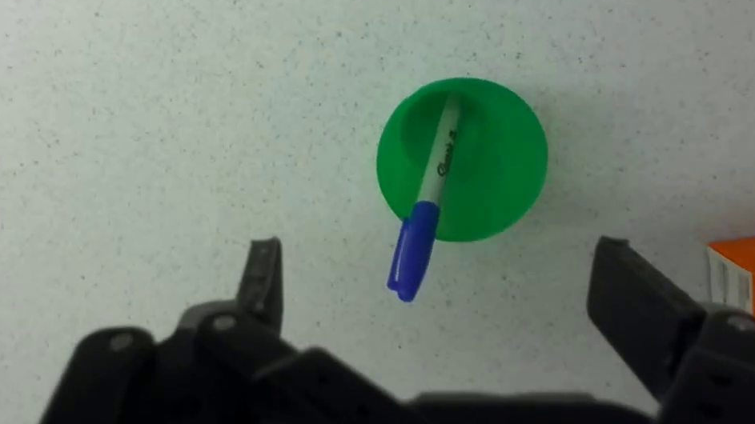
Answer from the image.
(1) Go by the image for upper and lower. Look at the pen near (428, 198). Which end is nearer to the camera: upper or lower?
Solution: Lower
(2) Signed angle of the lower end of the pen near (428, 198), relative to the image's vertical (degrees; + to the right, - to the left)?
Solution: -16
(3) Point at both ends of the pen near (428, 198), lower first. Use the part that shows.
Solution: (399, 299) and (457, 95)
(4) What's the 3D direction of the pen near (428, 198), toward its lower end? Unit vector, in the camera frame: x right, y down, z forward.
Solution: (-0.26, 0.76, -0.60)
